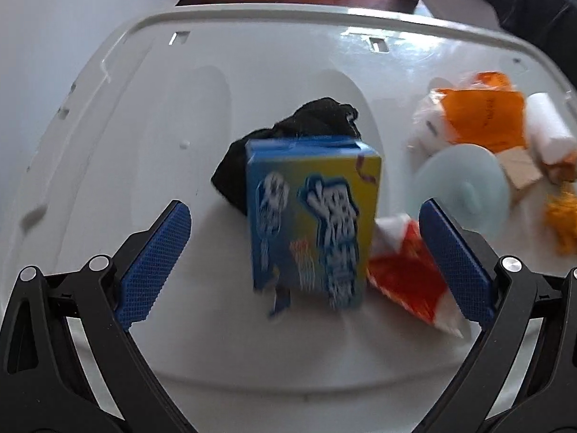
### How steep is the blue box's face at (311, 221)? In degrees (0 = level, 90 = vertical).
48 degrees

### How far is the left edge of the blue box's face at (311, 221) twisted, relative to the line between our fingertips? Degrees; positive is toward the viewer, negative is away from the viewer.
2

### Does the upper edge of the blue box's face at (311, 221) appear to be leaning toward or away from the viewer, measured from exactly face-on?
toward the viewer

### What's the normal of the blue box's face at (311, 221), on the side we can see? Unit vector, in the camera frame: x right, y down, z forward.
x=-0.01, y=0.42, z=-0.91

